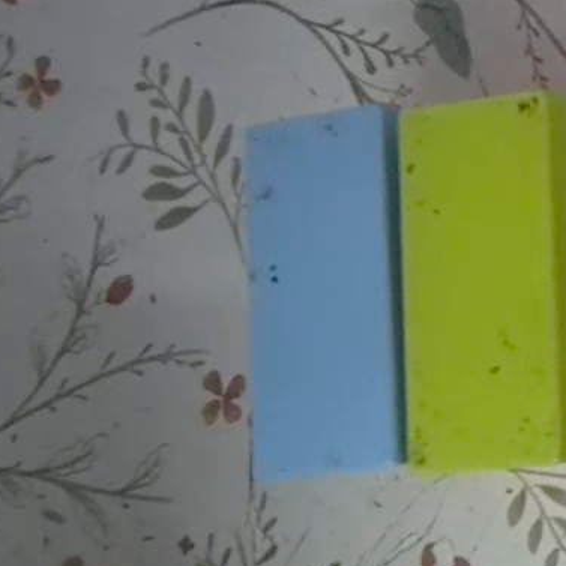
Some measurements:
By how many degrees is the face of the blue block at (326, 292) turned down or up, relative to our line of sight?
3° up
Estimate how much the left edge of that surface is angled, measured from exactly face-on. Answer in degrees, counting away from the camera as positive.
45
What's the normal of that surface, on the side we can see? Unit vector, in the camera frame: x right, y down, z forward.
[-0.72, -0.04, -0.69]
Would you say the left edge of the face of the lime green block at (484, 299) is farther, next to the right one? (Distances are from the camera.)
Yep
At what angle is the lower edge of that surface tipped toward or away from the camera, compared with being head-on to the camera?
1° toward
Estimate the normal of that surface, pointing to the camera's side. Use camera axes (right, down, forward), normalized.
[-0.72, -0.03, -0.69]
